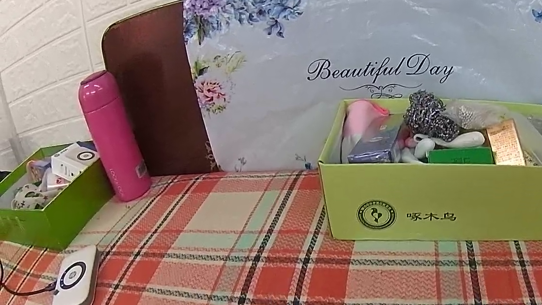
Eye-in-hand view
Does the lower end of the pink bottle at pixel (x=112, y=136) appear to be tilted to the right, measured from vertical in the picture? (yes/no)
Yes
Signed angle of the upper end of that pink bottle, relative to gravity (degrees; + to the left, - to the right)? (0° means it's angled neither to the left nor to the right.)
-1
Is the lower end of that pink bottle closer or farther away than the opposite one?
Farther away
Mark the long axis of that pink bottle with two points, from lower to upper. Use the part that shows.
(x=137, y=198) and (x=93, y=73)
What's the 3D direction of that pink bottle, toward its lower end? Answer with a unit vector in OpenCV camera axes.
[0.18, 0.88, 0.45]
